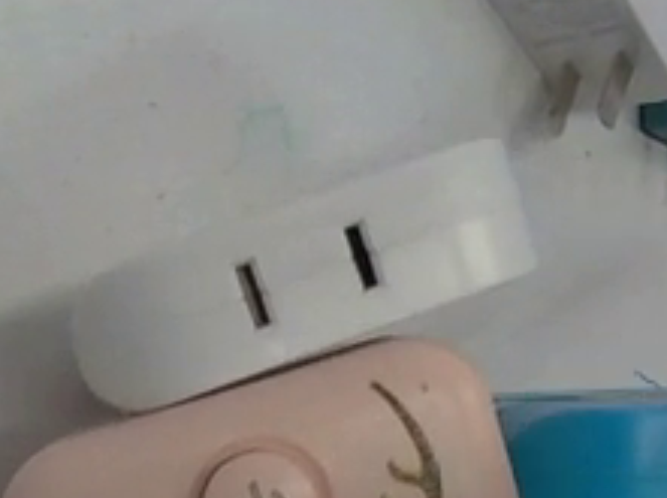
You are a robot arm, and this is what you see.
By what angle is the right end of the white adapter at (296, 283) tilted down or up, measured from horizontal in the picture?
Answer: up by 21°
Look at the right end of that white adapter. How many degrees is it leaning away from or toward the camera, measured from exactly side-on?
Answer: away from the camera by 11°
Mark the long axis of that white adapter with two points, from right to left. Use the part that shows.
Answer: (518, 196) and (80, 368)
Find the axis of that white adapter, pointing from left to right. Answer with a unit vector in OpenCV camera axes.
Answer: (0.91, -0.34, 0.22)
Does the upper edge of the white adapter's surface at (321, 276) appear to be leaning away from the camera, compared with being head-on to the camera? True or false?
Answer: true
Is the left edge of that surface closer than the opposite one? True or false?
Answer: true
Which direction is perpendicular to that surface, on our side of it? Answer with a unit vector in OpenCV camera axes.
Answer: (0.19, -0.20, -0.96)
